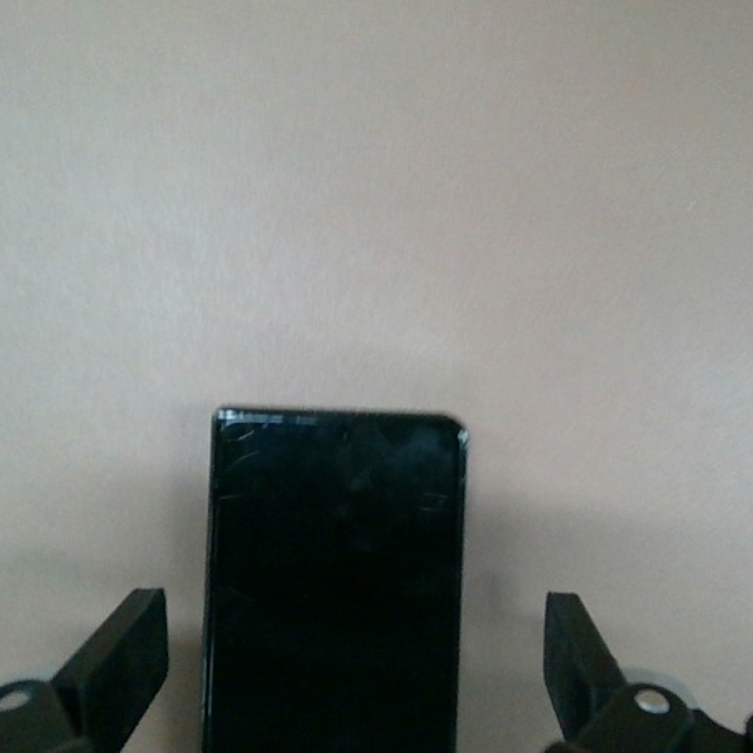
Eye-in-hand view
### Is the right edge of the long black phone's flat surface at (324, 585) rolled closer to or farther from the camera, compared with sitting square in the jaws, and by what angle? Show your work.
Normal (right, down, forward): x=0.07, y=-0.05, z=-1.00
Line between the fingertips: x=1.00, y=-0.02, z=-0.04
Result: 6° farther.

